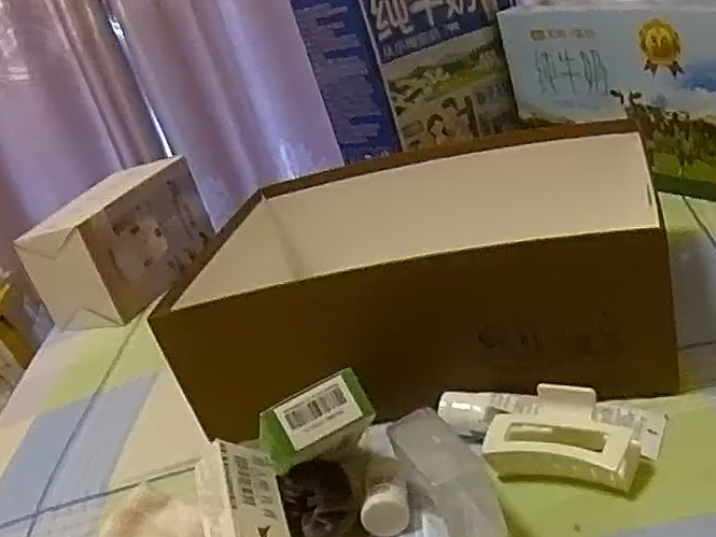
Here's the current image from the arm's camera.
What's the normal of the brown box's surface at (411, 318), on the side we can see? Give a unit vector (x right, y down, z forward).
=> x=-0.22, y=0.45, z=-0.86
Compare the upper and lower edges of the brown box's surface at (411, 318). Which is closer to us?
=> Upper
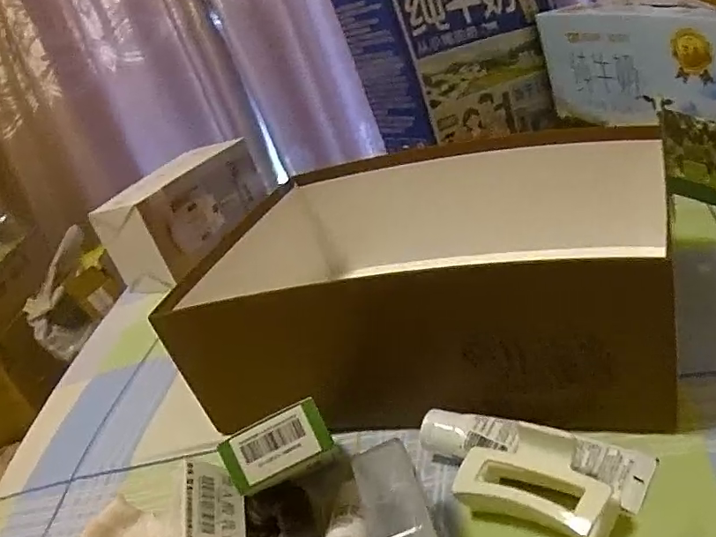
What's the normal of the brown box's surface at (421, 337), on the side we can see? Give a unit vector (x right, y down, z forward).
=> x=-0.34, y=0.51, z=-0.79
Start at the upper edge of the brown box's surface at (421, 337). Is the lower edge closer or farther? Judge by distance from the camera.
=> Farther
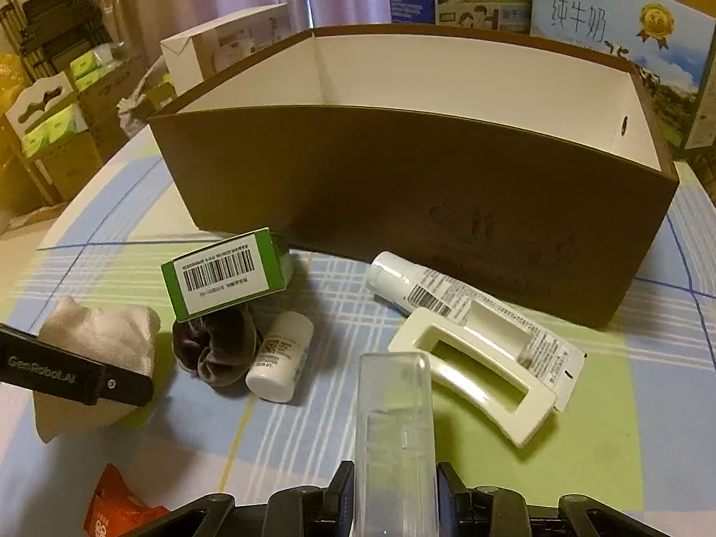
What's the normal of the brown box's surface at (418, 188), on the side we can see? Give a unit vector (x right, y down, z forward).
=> x=-0.42, y=0.69, z=-0.59
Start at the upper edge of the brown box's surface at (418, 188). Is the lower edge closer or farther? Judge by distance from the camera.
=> Farther
